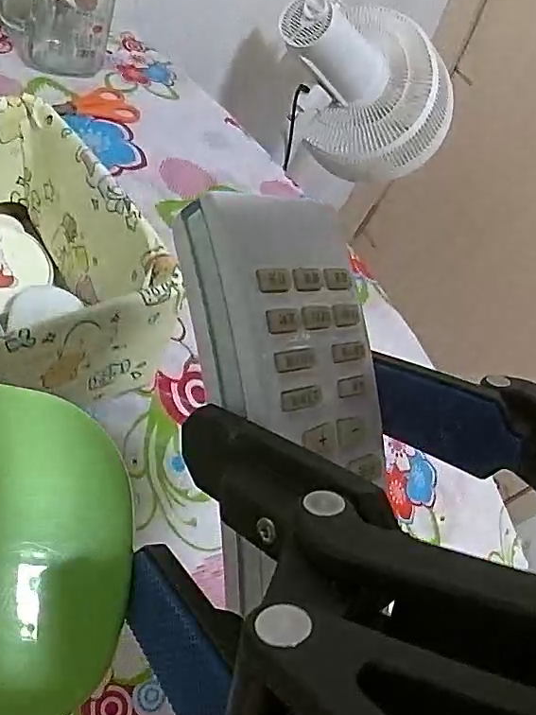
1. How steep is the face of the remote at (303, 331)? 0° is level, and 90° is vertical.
24°
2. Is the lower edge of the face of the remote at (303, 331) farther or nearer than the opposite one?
nearer
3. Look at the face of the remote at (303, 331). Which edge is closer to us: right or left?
left
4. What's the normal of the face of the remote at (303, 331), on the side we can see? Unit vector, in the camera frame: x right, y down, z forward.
(0.65, -0.15, -0.75)
